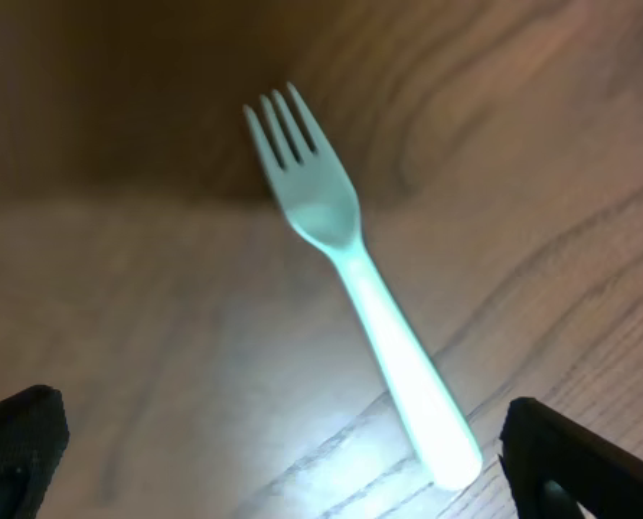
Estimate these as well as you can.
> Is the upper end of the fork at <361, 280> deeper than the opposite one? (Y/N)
N
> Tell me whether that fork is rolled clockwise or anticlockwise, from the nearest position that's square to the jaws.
Anticlockwise
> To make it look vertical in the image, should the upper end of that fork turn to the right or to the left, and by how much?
Turn it to the right by 28 degrees
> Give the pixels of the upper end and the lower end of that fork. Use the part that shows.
<263, 95> and <468, 485>
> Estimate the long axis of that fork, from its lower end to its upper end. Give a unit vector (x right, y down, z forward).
(-0.46, -0.87, -0.15)
